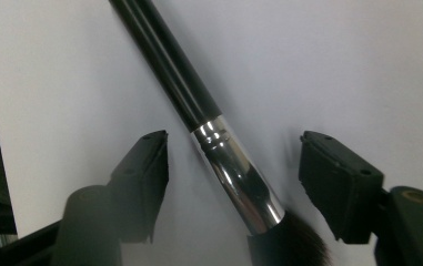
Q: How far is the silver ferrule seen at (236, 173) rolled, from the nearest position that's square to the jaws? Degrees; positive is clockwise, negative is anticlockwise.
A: -34
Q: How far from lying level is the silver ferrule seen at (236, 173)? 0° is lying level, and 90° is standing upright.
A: 4°
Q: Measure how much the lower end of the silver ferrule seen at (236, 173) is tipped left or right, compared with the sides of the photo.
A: right by 32°
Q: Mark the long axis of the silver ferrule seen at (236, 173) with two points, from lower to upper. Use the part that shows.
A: (271, 228) and (205, 123)
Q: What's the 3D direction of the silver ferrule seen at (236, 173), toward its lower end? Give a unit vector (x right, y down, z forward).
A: x=0.53, y=0.85, z=-0.04
